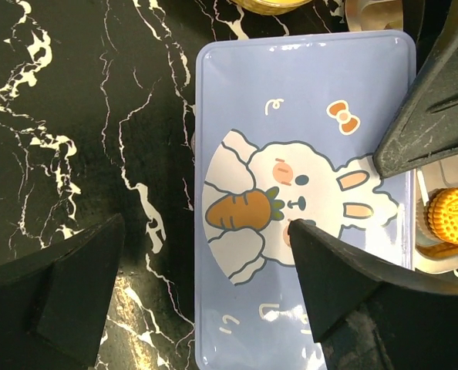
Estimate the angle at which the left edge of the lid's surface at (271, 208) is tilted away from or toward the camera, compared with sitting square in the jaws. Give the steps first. Normal (right, down, forward): x=-0.11, y=-0.03, z=-0.99
Line between the fingertips: x=1.00, y=0.01, z=0.06
Result: 9° away from the camera
